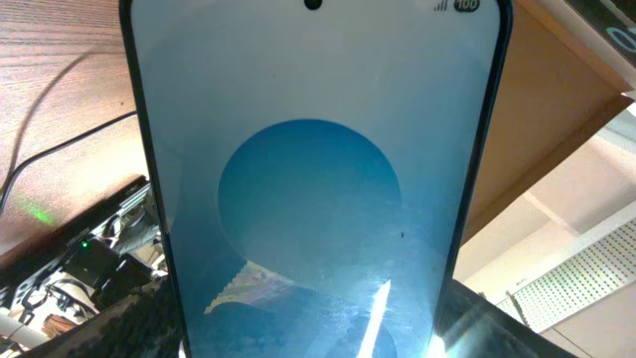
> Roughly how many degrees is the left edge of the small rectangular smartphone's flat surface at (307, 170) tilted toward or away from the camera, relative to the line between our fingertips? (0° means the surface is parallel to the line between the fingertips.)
0°
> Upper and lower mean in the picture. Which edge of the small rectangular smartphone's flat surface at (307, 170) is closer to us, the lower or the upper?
The upper edge
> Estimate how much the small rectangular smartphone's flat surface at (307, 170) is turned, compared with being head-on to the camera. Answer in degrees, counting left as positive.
2
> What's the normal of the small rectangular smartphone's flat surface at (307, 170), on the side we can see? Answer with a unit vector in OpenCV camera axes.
[-0.01, 0.40, -0.92]
